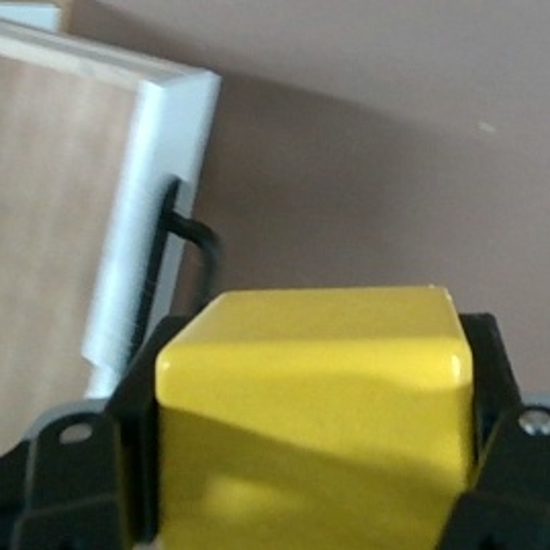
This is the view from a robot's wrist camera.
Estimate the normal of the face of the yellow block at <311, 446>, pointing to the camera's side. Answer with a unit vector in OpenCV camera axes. (-0.19, 0.28, -0.94)
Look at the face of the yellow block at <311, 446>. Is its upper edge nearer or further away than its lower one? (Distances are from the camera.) nearer
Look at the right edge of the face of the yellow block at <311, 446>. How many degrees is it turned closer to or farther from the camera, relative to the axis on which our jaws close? closer to the camera by 4°
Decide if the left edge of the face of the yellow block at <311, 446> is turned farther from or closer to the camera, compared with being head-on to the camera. farther from the camera
